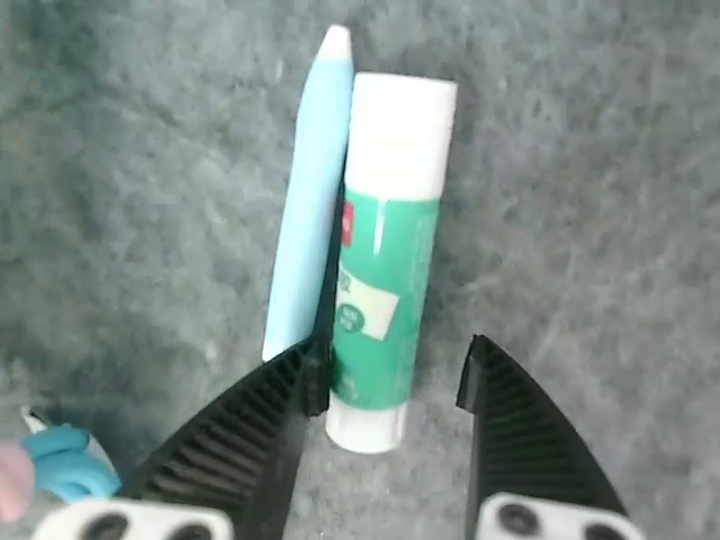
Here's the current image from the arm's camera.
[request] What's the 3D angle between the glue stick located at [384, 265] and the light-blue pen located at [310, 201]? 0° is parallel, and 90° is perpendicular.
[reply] 6 degrees
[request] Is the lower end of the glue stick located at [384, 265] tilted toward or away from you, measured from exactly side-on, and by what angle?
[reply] Away by 22 degrees
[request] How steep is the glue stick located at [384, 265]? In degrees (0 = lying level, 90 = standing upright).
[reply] 2 degrees
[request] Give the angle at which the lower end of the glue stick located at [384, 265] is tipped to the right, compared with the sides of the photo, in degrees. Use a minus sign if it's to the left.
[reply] -6
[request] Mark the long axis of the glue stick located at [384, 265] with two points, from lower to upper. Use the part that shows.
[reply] [362, 453] and [405, 75]
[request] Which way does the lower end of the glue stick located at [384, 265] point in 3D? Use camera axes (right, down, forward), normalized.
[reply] (-0.09, 0.94, 0.34)
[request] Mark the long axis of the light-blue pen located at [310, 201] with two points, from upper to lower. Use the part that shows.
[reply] [339, 25] and [284, 363]
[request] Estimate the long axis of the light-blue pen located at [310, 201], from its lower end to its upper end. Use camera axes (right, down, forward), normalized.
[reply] (0.19, -0.93, -0.31)
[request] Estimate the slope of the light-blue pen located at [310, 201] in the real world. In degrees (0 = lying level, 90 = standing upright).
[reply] 0 degrees
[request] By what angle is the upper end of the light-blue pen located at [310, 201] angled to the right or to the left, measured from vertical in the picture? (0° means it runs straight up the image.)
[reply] Right by 9 degrees
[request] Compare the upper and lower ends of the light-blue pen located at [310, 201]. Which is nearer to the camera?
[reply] Upper
